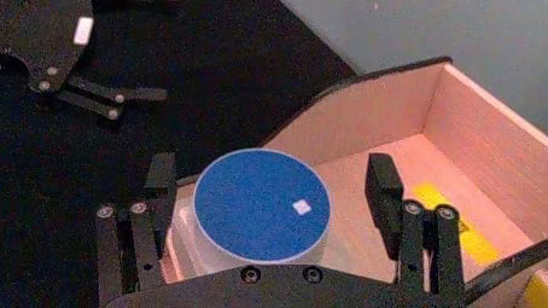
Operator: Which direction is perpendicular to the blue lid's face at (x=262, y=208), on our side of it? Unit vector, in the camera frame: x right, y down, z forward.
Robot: x=0.06, y=-0.72, z=-0.69
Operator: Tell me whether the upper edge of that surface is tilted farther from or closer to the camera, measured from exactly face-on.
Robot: Farther from the camera.
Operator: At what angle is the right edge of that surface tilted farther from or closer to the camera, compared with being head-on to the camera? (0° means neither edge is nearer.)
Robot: Farther from the camera by 4 degrees.
